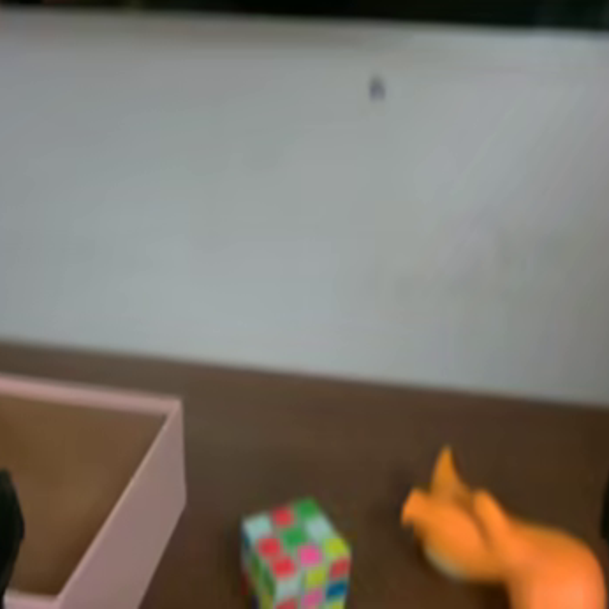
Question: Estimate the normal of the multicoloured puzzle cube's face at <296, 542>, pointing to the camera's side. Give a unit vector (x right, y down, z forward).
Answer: x=0.06, y=-0.91, z=-0.40

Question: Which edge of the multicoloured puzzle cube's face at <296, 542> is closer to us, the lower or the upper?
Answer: lower

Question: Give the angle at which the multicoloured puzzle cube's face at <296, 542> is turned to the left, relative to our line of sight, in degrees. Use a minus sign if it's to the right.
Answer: -4

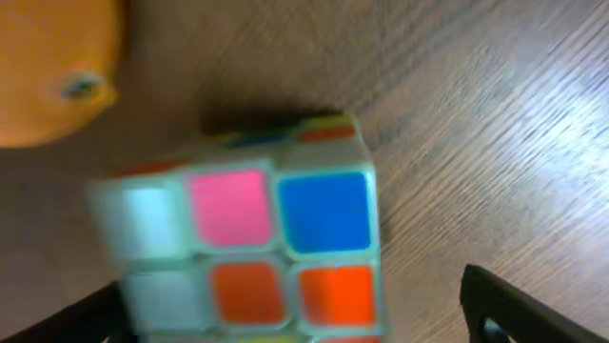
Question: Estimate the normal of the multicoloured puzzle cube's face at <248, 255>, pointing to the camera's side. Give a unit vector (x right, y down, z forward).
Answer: x=-0.09, y=0.31, z=-0.95

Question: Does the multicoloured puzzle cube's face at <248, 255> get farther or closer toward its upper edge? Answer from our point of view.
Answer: closer

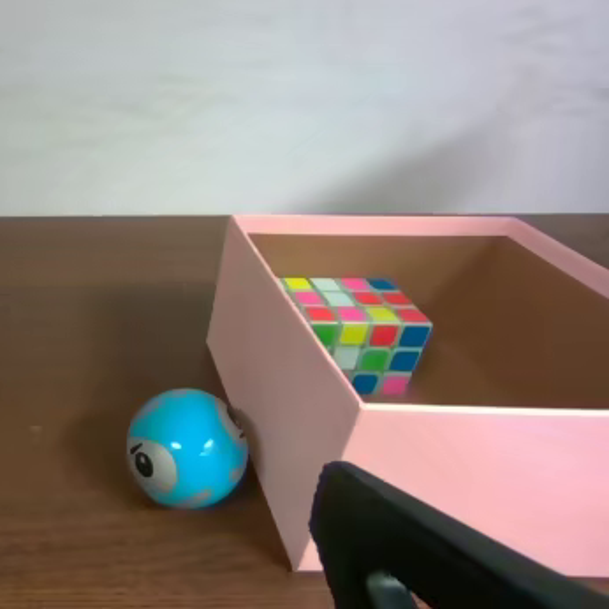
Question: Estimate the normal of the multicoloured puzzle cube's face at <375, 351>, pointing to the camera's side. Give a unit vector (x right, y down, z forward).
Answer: x=0.29, y=0.60, z=-0.74

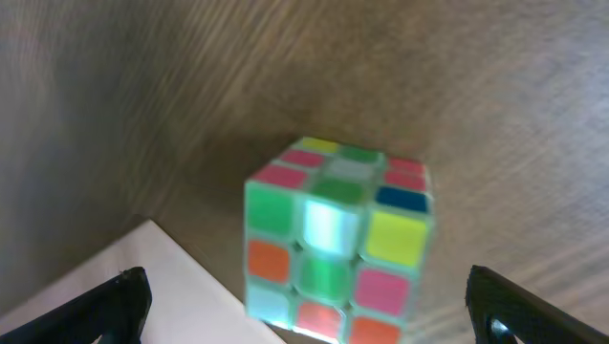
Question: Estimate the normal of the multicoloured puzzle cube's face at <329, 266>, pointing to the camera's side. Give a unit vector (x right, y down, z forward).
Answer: x=-0.28, y=0.34, z=-0.90

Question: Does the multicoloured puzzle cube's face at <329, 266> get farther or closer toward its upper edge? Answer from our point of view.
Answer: closer

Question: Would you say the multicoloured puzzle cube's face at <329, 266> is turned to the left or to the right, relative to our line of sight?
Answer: left

